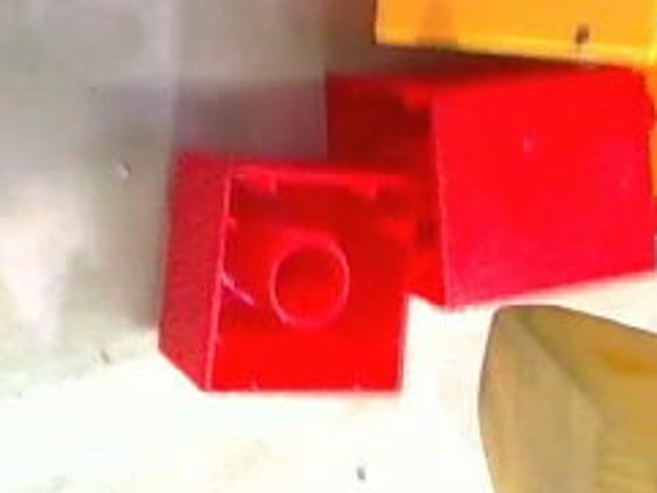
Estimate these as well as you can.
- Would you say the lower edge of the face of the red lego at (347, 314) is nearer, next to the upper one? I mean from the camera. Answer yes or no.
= no
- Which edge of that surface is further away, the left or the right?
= the right edge
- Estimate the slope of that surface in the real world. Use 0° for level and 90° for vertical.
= 4°
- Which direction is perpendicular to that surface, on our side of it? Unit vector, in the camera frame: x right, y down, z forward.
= [0.43, 0.15, -0.89]
